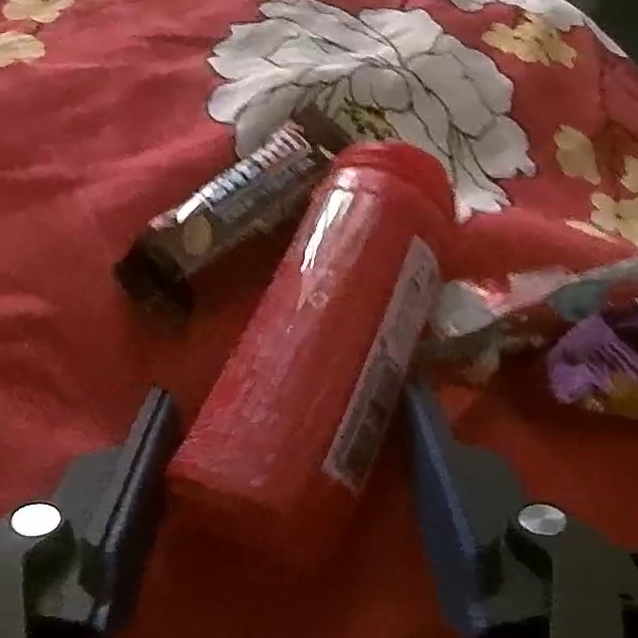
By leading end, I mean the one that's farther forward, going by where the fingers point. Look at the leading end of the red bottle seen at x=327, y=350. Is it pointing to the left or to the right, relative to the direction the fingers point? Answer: right
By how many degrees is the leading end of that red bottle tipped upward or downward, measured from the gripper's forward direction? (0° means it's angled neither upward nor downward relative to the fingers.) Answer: up by 37°
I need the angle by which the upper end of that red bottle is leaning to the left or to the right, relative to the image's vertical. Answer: right by 22°
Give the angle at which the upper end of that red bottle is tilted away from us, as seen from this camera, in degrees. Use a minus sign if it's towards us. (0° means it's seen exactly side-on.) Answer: 34
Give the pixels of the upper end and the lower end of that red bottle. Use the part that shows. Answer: x=407, y=145 and x=240, y=550
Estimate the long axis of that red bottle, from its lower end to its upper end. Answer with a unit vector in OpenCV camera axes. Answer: [0.34, -0.78, 0.52]
